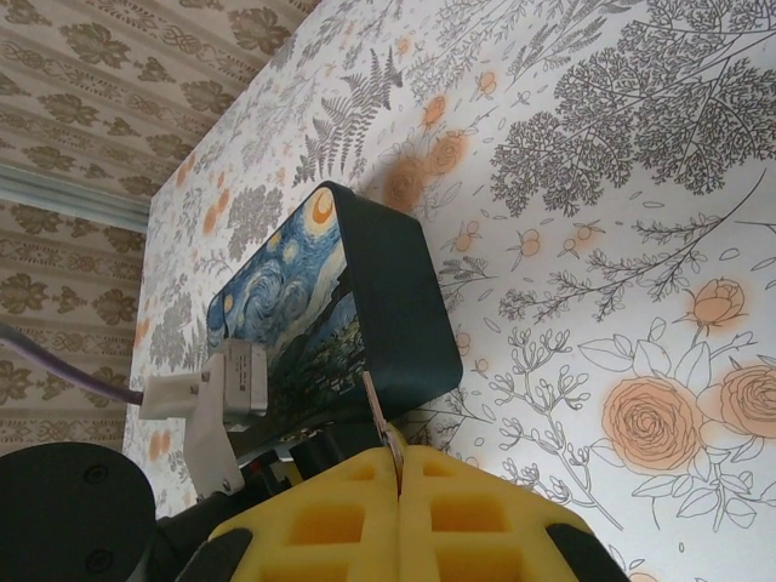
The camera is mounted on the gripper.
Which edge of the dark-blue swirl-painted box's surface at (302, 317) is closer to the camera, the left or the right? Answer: Right
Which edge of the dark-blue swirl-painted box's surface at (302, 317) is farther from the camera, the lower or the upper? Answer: Upper
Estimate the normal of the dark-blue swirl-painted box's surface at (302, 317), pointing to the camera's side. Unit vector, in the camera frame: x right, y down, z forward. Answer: (-0.72, -0.18, -0.67)
